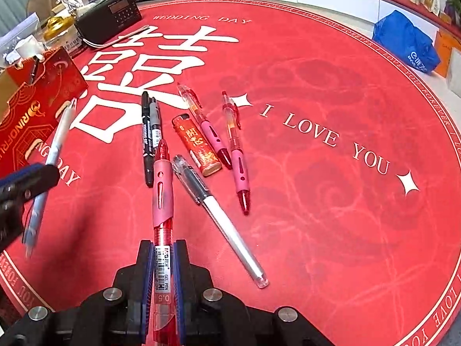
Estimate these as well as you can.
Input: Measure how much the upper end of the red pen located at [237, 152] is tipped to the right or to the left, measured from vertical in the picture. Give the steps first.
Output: Ends: upper [226, 90]; lower [245, 215]
Result: To the left by 9°.
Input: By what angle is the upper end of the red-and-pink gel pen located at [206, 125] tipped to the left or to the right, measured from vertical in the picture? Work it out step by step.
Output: Ends: upper [180, 83]; lower [230, 169]
Result: To the left by 30°.
